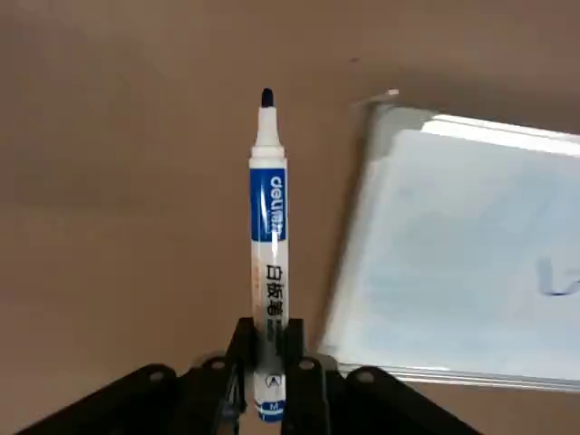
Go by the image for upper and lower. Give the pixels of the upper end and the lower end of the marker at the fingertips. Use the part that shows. x=268, y=88 and x=270, y=421
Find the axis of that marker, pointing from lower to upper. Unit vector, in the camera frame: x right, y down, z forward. (0.00, -0.99, -0.10)
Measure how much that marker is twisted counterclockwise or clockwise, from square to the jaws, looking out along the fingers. 0°.
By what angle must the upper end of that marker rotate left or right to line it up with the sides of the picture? 0°.
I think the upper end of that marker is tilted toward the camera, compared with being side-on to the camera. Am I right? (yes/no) Yes.
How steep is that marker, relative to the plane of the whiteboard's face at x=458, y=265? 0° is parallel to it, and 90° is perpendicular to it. 18°.
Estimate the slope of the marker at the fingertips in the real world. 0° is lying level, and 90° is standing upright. 17°.
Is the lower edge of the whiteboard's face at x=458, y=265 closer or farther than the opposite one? Farther.
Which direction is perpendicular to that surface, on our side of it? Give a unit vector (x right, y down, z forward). (0.06, 0.41, -0.91)
